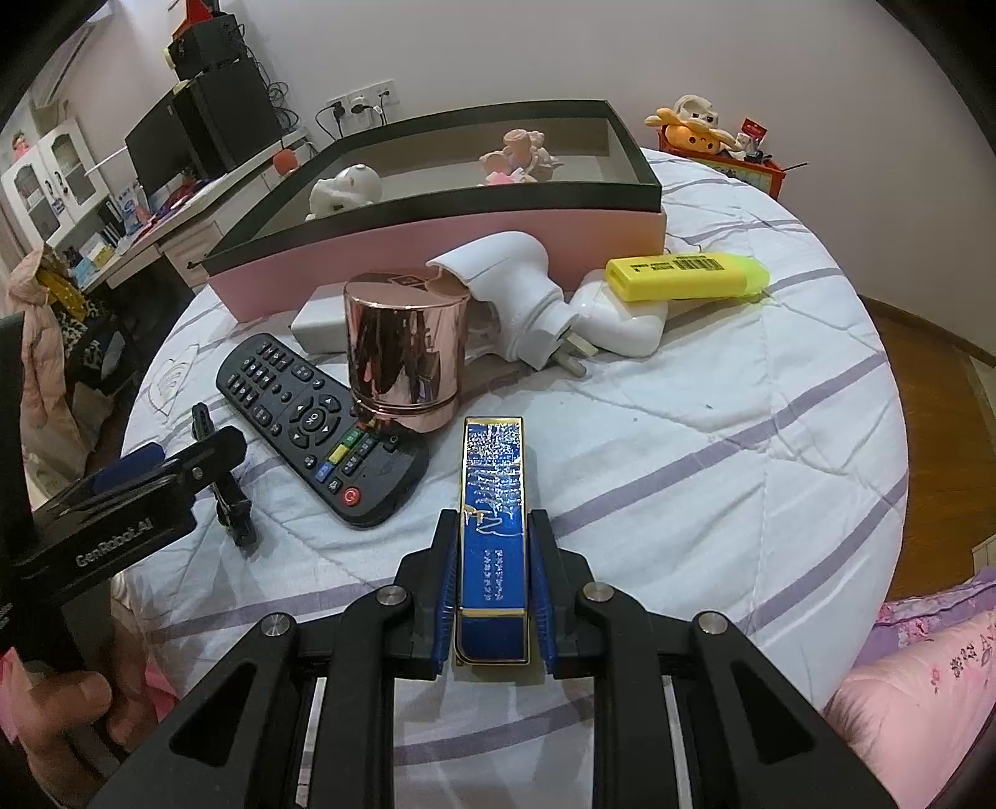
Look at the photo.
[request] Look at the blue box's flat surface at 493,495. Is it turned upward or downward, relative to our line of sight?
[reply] up
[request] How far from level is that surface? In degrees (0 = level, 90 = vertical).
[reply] 9 degrees
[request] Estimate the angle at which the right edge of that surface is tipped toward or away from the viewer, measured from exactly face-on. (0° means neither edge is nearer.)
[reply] toward by 1 degree
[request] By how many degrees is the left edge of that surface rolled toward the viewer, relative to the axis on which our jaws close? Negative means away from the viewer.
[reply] -2
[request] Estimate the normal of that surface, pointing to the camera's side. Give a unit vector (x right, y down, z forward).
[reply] (-0.01, -0.62, -0.79)
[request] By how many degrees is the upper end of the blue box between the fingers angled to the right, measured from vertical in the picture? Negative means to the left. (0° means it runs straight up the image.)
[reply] -1
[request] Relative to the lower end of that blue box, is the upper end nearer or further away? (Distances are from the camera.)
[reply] further away
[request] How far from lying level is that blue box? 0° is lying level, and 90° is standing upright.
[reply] 0 degrees
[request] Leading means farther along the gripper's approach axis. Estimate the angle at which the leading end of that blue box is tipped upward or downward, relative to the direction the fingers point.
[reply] up by 42 degrees
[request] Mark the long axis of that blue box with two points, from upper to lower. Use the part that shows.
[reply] 490,417 and 495,664
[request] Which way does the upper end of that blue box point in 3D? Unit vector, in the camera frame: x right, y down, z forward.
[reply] (-0.03, -0.81, 0.59)
